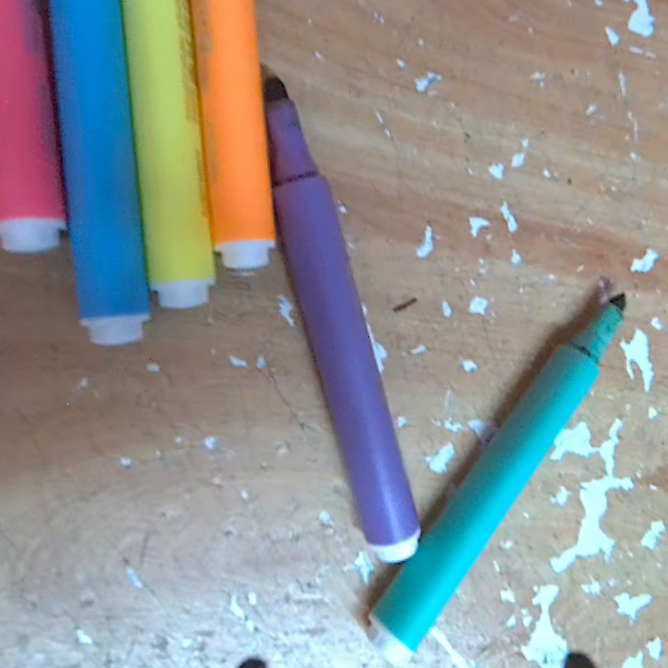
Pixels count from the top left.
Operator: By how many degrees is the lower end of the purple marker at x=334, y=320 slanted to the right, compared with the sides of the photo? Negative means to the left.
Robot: 15
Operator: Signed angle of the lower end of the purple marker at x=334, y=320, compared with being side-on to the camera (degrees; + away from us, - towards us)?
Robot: 7
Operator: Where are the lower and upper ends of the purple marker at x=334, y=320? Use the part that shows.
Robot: x=400, y=561 and x=267, y=75
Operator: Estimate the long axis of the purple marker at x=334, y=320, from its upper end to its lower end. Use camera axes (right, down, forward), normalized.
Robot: (0.28, 0.95, 0.12)
